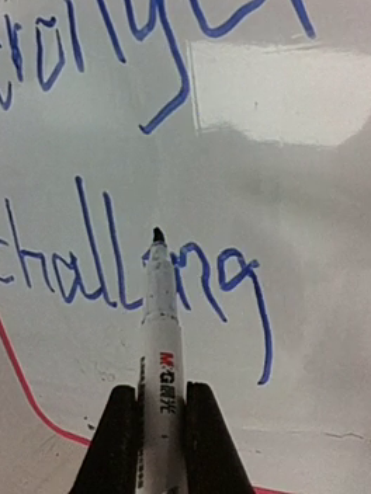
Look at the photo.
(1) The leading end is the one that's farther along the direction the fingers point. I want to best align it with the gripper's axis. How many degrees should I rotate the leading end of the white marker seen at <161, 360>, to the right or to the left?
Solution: 0 deg
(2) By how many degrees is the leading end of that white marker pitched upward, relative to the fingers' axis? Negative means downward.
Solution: -2
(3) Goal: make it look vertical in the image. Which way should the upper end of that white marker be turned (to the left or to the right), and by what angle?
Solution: 0 deg
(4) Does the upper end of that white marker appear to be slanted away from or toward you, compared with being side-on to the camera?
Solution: away from me
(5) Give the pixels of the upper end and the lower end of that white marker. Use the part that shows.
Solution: <161, 228> and <161, 493>
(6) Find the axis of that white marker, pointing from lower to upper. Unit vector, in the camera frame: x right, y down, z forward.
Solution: (-0.04, -0.58, 0.82)
